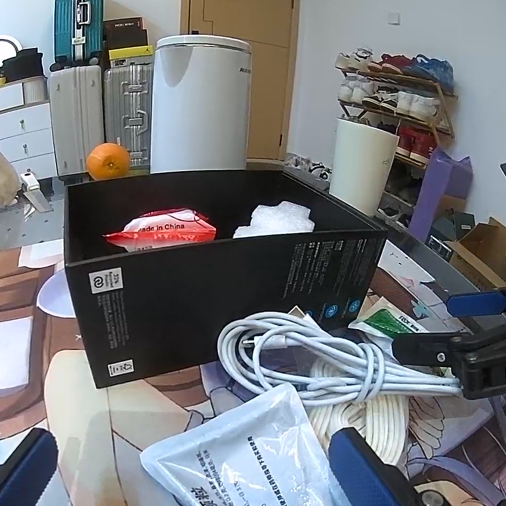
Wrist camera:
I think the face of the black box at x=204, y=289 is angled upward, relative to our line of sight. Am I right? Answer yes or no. No.
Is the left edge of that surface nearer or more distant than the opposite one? Nearer.
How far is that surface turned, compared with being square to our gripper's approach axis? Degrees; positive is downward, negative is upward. 28
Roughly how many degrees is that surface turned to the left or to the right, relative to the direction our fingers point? 22° to the right.
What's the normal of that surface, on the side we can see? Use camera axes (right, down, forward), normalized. (0.47, 0.46, -0.75)
